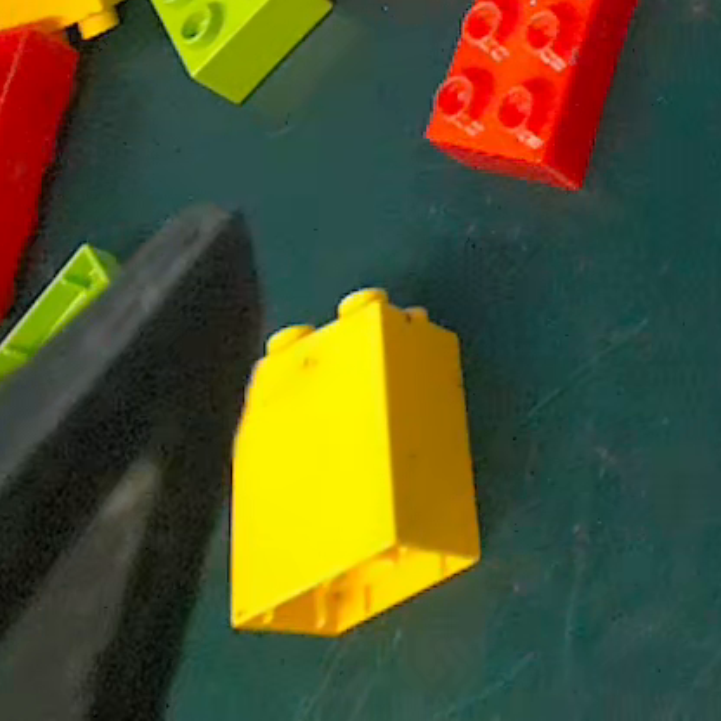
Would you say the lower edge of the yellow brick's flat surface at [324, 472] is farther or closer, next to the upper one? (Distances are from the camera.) Closer.
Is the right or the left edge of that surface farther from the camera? Left.
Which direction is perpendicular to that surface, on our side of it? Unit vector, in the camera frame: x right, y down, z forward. x=-0.56, y=-0.20, z=-0.80
